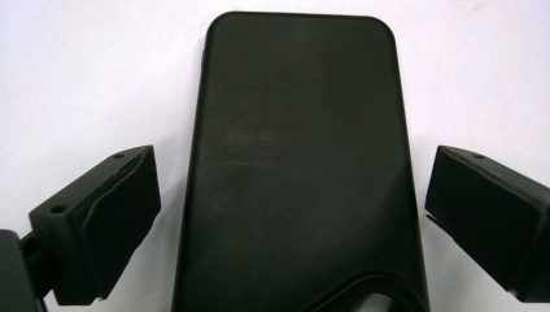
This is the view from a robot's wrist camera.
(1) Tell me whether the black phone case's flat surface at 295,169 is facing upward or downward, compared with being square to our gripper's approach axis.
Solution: Up
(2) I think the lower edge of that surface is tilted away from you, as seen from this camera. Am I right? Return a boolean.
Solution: False
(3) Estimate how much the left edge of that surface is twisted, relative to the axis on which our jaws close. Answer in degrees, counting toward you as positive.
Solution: 1
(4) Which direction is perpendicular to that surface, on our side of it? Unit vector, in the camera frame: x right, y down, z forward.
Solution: (0.02, -0.30, -0.95)
